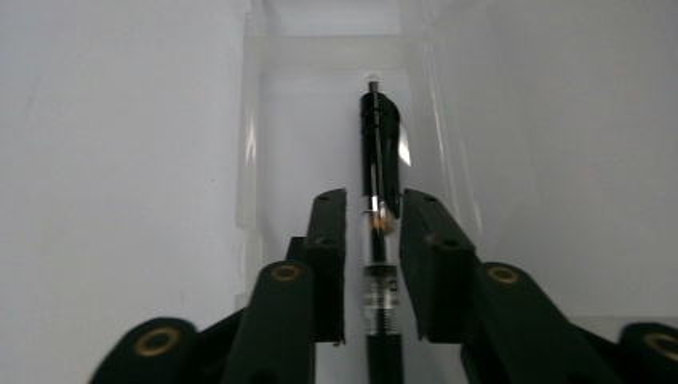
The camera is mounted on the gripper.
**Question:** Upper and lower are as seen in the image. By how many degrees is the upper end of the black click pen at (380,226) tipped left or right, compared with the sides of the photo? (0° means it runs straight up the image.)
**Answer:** 0°

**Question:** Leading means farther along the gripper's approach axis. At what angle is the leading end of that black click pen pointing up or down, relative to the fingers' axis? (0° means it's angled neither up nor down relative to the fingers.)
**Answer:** 54° up

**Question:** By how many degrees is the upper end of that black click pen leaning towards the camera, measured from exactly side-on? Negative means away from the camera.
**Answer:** -15

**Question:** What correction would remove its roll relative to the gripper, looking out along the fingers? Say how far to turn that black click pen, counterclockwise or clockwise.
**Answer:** Turn it 2° counterclockwise

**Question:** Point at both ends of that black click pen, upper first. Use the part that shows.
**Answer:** (380,81) and (379,383)

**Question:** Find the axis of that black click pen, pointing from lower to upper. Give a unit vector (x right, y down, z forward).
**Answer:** [0.04, -0.95, 0.32]

